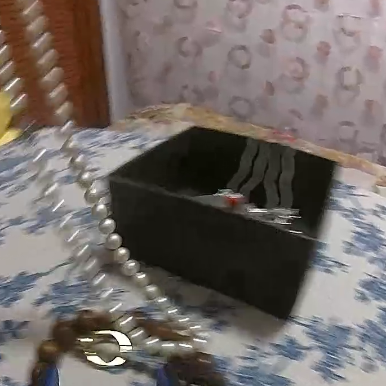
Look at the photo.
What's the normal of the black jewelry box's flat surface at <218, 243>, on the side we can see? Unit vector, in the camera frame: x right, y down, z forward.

[-0.44, 0.41, -0.80]

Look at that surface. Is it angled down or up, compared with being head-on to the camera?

Down.

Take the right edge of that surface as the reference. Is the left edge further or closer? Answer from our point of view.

Further.

